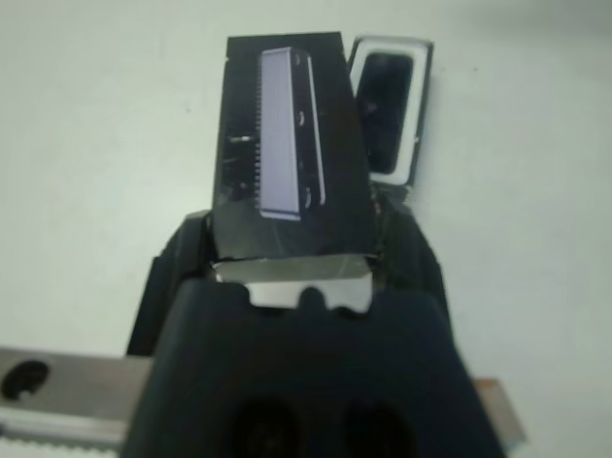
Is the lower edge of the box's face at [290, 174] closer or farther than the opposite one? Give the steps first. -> Normal (right, down, forward): [0.03, -0.40, -0.92]
Result: closer
